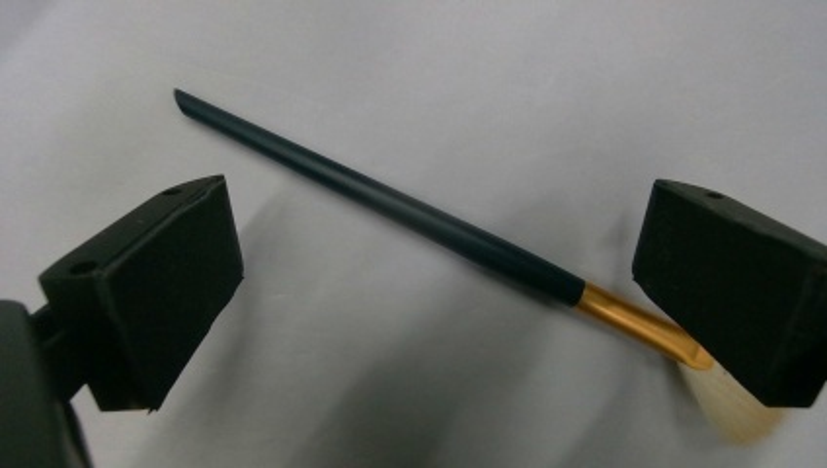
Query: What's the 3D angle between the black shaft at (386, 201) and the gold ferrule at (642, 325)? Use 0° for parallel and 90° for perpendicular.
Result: 3 degrees
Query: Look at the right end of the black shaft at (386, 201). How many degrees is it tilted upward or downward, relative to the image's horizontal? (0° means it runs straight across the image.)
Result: downward by 26 degrees
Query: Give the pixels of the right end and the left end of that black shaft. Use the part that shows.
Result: (580, 296) and (173, 98)
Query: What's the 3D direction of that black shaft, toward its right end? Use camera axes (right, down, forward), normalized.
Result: [0.90, 0.44, 0.00]
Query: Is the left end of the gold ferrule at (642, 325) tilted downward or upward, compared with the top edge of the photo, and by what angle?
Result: upward by 28 degrees
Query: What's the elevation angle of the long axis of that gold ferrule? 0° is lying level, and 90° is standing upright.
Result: 2 degrees
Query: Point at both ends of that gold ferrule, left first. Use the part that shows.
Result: (581, 293) and (713, 363)
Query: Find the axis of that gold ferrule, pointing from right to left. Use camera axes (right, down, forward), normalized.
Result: [-0.88, -0.47, 0.03]
